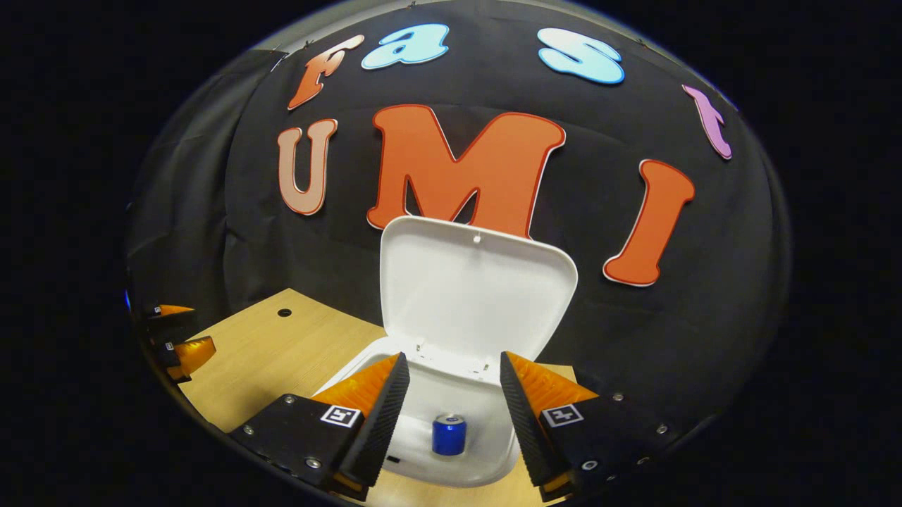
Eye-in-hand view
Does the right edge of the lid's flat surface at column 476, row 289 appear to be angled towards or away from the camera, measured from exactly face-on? towards the camera
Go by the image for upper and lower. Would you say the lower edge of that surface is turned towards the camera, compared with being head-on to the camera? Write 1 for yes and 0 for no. 0
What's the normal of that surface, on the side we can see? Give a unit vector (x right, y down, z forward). x=-0.34, y=0.32, z=-0.89
